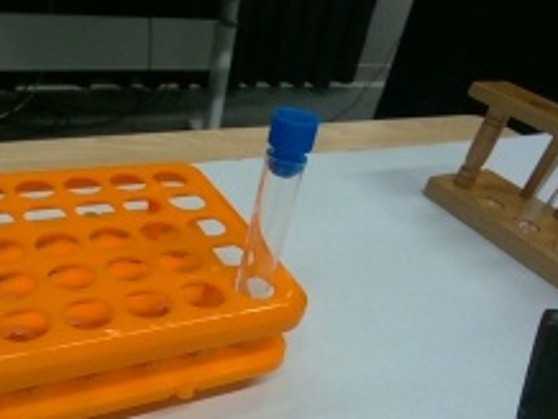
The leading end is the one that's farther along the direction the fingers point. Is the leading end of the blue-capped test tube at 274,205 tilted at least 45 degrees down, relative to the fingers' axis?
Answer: Yes.
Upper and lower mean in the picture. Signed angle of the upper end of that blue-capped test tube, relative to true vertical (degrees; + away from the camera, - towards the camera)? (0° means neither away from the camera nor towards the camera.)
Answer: 1
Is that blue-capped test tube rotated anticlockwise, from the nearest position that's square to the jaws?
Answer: No.
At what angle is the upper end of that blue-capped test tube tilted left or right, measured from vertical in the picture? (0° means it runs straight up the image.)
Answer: Right by 15 degrees.
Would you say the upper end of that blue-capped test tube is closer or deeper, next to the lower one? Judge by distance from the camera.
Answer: Closer.
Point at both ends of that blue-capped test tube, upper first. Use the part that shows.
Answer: 300,109 and 250,296
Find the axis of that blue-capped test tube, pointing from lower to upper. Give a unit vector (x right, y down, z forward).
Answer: [0.23, -0.86, -0.46]
